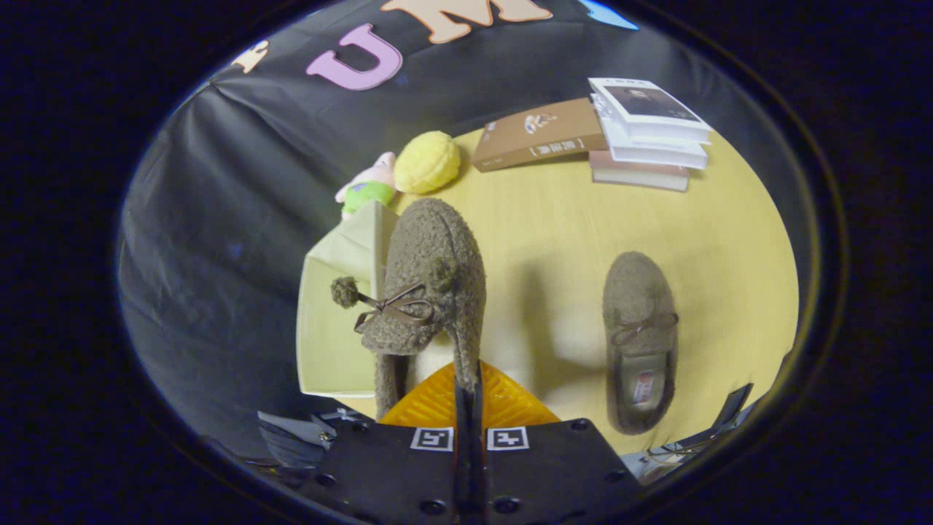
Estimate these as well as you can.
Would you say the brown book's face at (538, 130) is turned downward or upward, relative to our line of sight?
up
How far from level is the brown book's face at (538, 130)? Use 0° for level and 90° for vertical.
9°
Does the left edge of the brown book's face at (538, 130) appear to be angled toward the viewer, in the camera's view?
no
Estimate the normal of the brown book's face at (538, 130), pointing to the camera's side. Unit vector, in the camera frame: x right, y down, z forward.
(-0.62, -0.39, -0.69)
